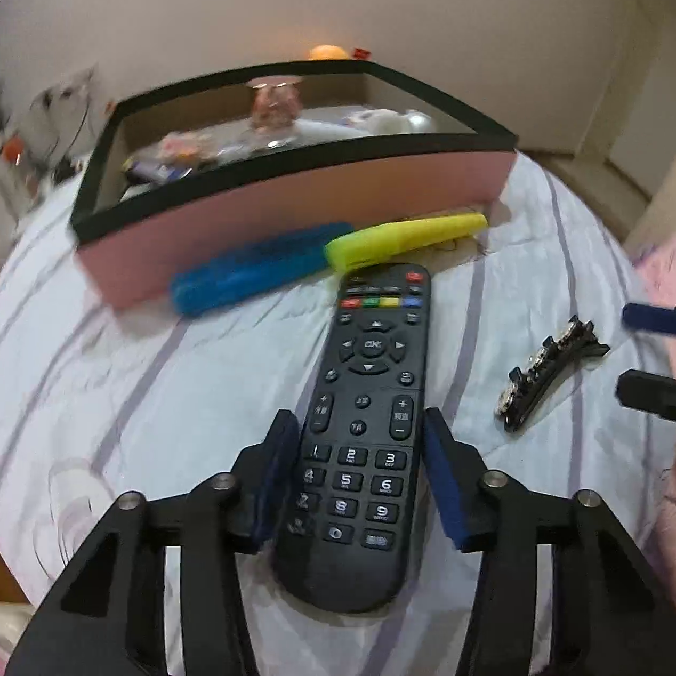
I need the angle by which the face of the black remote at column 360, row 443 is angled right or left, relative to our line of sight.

Left by 6 degrees

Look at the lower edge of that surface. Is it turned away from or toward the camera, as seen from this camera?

Toward

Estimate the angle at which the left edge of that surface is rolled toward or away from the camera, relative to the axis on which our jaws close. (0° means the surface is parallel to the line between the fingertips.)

Away by 7 degrees

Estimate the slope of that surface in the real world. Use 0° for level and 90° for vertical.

13 degrees

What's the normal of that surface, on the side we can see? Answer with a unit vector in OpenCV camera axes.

(-0.15, -0.59, -0.79)

